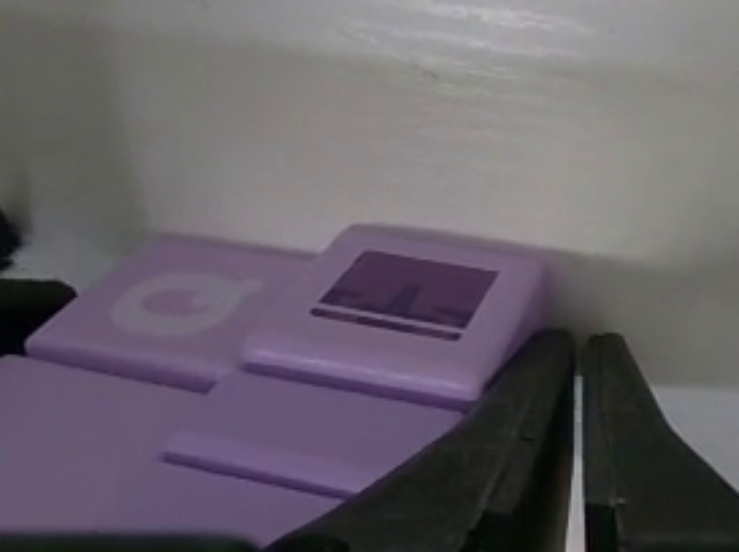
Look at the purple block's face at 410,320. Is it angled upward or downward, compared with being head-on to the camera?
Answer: Up.
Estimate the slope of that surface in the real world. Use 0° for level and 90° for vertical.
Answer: 87°.
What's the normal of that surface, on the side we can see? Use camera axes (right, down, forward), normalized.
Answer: [-0.06, -0.84, -0.54]
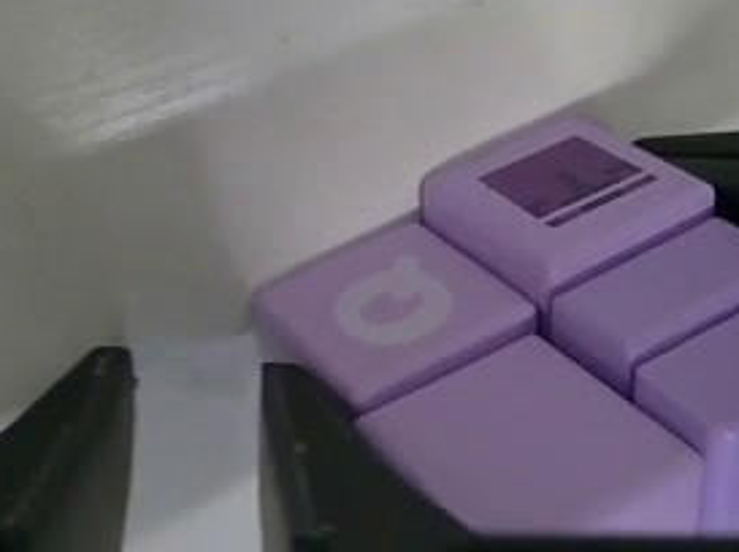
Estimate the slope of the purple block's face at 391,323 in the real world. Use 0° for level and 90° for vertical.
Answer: 89°.
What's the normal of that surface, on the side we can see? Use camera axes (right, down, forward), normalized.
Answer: [-0.11, -0.78, -0.61]
